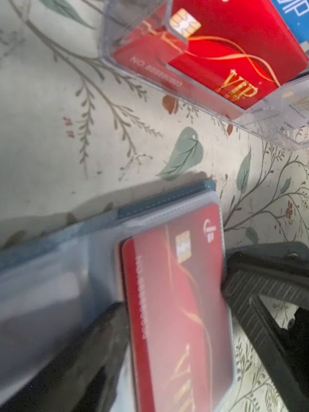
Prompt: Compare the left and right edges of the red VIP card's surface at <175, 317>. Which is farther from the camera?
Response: right

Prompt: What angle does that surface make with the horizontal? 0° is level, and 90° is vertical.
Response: 3 degrees

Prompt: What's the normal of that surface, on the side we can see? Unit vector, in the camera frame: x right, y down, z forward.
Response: x=0.67, y=0.03, z=-0.74

